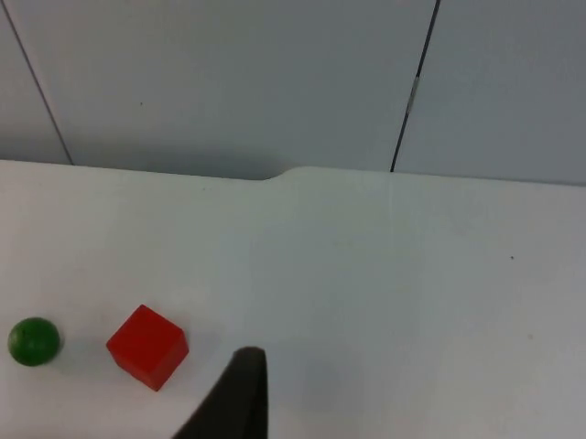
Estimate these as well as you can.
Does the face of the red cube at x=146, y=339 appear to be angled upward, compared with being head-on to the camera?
Yes
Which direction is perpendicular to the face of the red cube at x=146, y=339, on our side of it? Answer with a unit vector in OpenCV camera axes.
x=0.03, y=-0.60, z=-0.80
